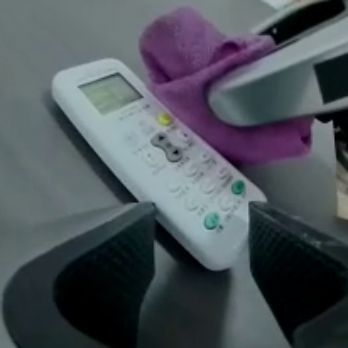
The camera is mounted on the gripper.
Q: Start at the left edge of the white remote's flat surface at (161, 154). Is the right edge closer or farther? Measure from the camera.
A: Farther
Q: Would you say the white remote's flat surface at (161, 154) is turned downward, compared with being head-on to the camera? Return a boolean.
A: False
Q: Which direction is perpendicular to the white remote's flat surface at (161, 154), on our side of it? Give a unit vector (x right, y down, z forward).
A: [0.27, -0.38, -0.89]
